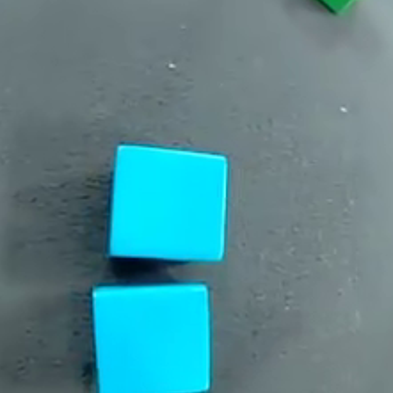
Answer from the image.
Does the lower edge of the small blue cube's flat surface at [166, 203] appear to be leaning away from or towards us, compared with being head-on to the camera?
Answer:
Towards.
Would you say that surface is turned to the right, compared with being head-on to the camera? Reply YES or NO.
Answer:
YES
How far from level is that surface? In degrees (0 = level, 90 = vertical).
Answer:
2°.
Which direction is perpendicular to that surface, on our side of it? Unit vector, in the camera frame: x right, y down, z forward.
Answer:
[0.26, -0.16, -0.95]
